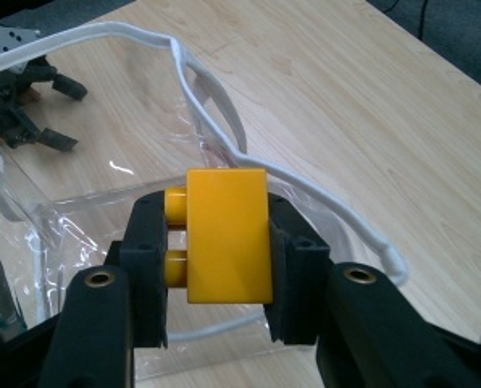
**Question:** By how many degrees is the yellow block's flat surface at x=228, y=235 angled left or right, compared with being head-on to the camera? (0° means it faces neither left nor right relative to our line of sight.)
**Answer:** Right by 4°.

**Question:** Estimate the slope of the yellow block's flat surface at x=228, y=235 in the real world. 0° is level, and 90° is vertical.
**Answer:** 13°.

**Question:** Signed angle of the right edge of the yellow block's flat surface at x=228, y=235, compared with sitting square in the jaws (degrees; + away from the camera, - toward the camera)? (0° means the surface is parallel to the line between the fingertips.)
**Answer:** -4

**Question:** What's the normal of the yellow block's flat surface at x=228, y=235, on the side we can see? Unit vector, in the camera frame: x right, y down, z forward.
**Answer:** [0.10, -0.22, -0.97]

